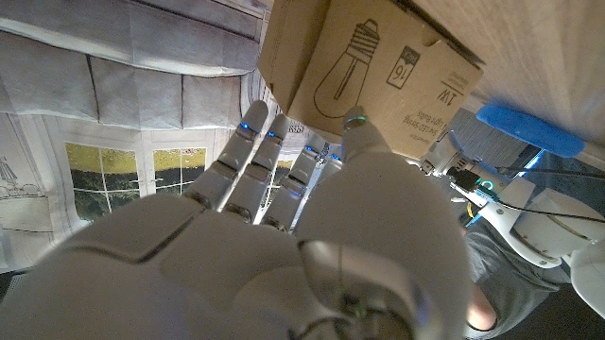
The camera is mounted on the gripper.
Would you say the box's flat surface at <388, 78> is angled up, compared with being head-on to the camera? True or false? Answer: false
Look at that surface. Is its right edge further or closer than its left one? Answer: further
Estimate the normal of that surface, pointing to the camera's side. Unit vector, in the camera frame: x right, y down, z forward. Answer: x=0.29, y=0.59, z=-0.75
